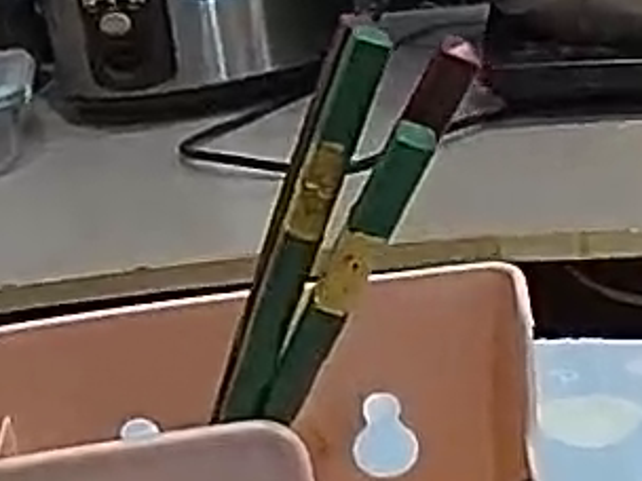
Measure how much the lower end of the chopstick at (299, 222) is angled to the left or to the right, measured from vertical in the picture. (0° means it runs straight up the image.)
20° to the left
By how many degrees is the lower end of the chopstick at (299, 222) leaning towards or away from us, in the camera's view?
26° away from us
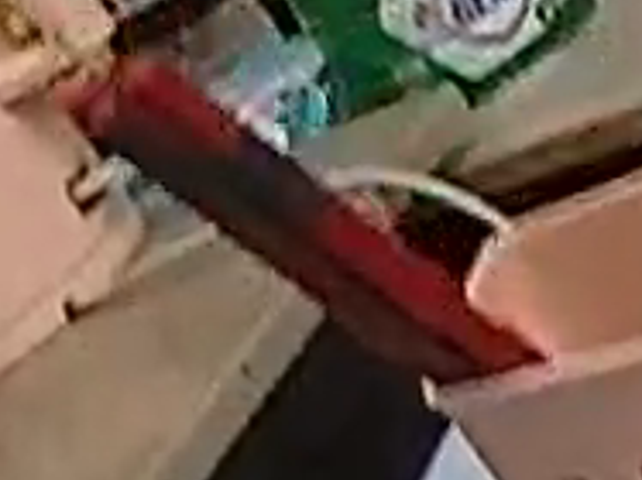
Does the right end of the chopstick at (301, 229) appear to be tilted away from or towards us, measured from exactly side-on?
Away from us
